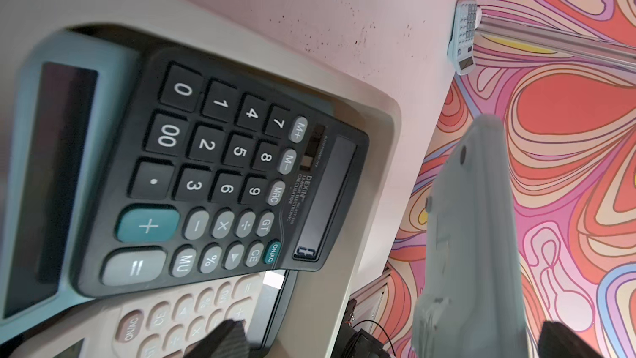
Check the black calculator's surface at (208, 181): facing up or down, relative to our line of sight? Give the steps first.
Normal (right, down, forward): [0.61, 0.36, -0.70]
Result: down

